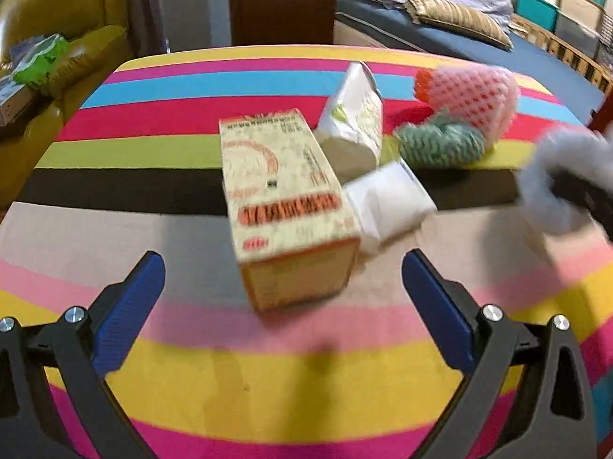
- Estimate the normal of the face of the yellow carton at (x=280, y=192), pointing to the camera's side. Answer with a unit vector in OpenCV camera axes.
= [0.07, -0.59, -0.80]
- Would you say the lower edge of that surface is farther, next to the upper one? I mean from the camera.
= Nope.
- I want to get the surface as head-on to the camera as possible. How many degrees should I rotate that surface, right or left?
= 0°.
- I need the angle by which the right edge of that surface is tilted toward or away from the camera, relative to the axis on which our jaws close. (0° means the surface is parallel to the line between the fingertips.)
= 0°.
